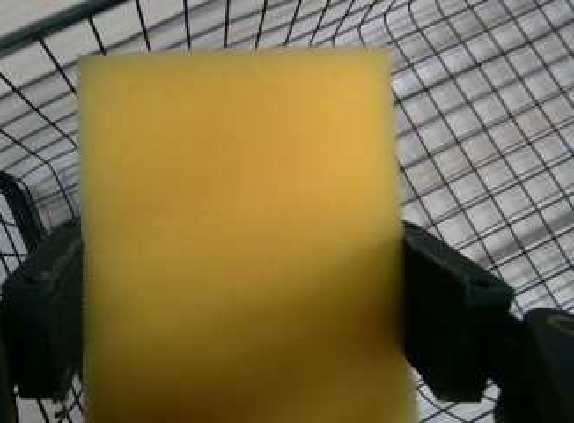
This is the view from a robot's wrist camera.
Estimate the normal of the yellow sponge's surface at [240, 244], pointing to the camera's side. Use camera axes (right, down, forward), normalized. (0.23, -0.03, -0.97)
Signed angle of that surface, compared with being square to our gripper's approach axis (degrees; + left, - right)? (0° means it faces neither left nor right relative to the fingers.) 0
